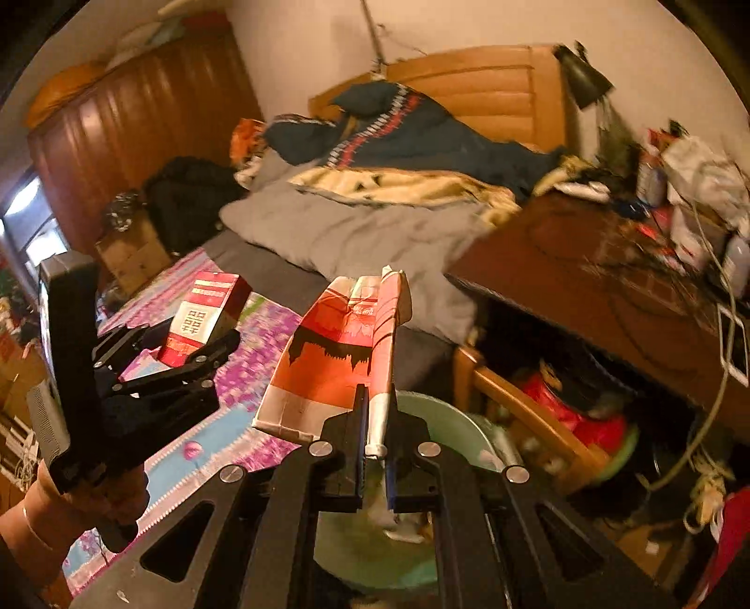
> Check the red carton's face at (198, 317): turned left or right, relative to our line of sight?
Left
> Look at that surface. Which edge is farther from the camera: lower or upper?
The upper edge
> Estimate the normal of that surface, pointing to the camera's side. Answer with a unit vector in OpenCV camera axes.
x=-0.17, y=-0.50, z=-0.85
